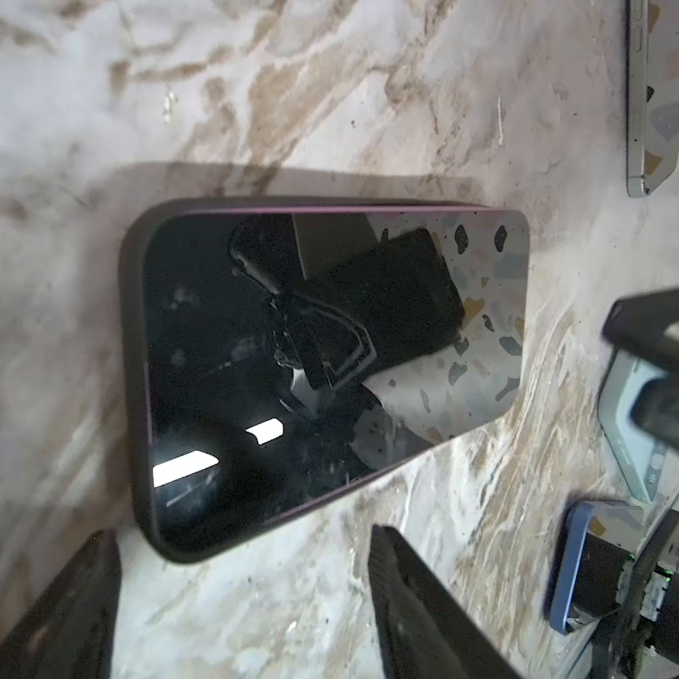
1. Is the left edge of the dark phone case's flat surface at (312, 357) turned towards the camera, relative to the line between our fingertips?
Yes.
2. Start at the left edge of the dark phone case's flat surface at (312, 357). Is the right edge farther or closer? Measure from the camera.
Farther.
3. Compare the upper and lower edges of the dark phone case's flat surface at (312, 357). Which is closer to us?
Upper.
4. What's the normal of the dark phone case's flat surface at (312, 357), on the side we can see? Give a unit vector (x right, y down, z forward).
[0.71, 0.14, -0.69]
